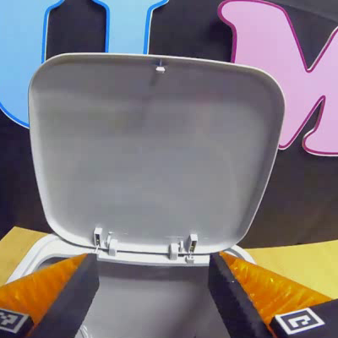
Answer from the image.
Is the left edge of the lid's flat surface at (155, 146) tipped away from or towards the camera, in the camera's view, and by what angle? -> 1 degree towards
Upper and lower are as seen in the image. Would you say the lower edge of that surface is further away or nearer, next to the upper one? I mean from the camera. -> further away
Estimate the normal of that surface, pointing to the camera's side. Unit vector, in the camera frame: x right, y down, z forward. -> (0.06, 0.53, -0.85)
